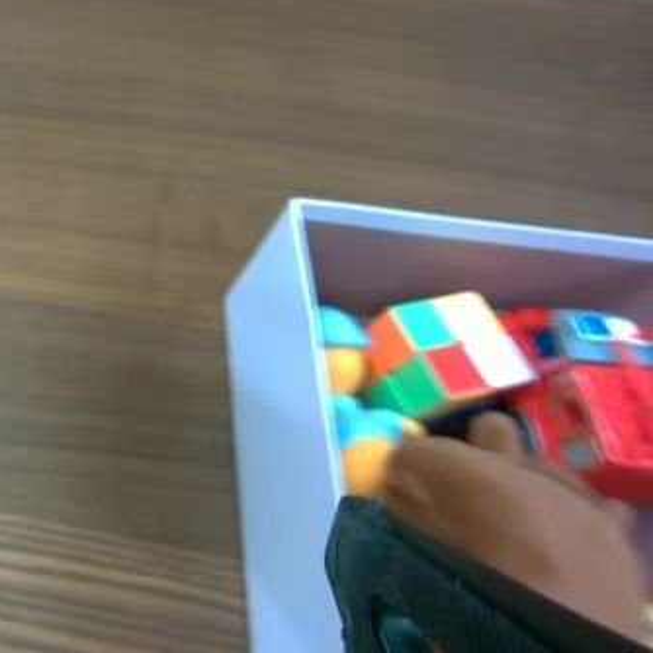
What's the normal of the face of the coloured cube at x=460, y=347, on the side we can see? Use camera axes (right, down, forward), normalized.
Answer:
[0.41, -0.46, -0.79]
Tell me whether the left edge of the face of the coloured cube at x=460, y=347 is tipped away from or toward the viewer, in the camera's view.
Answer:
toward
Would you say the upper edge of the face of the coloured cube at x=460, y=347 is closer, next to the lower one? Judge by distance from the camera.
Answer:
no
